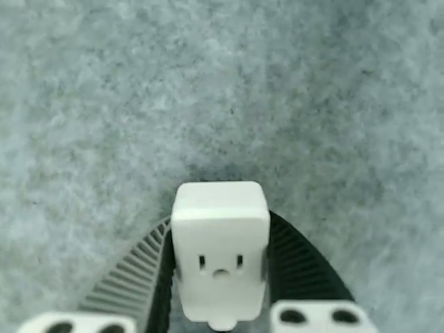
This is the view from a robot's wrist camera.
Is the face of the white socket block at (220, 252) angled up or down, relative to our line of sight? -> down
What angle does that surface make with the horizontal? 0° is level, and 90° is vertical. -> 21 deg
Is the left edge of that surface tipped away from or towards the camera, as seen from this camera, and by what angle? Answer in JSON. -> {"direction": "towards", "degrees": 2}
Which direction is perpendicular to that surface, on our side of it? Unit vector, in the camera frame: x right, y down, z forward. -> (0.03, 0.46, -0.88)
